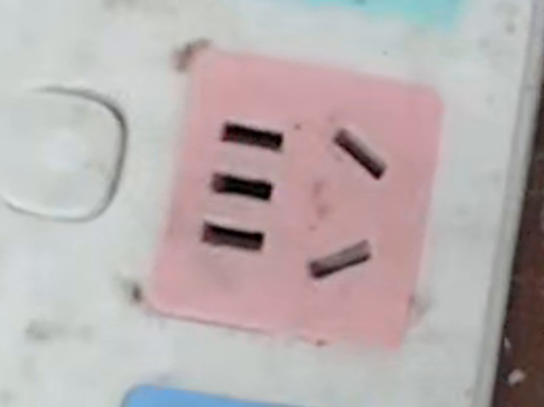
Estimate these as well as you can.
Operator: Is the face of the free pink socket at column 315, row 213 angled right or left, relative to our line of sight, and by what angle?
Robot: left by 5°
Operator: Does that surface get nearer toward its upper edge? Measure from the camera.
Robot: no
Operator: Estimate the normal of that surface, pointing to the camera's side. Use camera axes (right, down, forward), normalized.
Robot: (-0.11, -0.18, -0.98)
